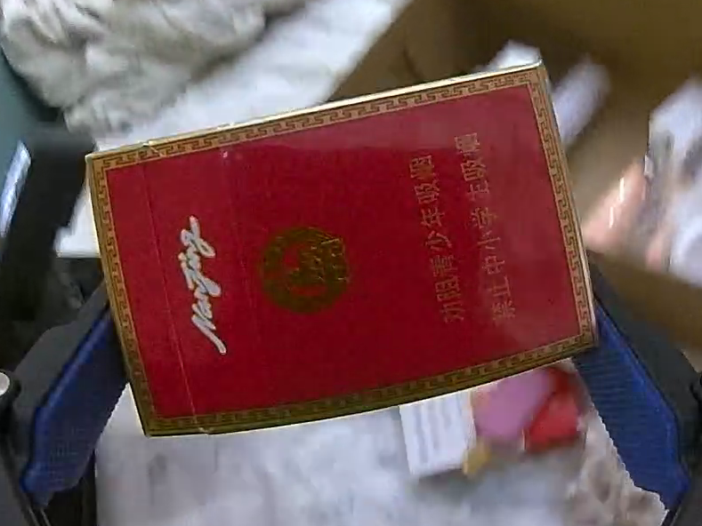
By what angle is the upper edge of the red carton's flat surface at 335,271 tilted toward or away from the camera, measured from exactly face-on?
toward the camera by 4 deg

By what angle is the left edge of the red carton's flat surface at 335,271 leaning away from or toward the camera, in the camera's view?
away from the camera by 1 deg

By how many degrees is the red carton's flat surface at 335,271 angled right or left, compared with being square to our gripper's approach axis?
0 deg

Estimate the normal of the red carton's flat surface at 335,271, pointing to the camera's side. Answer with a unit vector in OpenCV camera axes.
[0.00, 0.06, -1.00]

